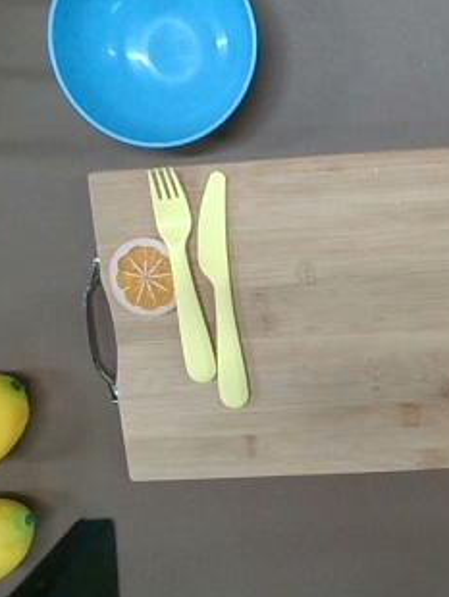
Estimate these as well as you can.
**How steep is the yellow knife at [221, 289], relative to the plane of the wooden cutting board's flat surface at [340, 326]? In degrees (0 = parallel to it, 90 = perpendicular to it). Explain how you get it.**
Ends: upper [207, 172]; lower [236, 407]
Axis, lower to upper (right, down, forward): (-0.12, -0.97, -0.20)
Other normal: (-0.23, 0.24, -0.94)
Result: 1°

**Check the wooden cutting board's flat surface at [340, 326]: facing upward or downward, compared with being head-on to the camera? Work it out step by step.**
Normal (right, down, forward): (-0.23, 0.24, -0.94)
Result: downward

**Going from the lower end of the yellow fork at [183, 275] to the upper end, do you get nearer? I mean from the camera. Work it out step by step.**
Ends: upper [163, 167]; lower [203, 382]
Axis, lower to upper (right, down, forward): (-0.17, -0.97, -0.18)
Result: yes

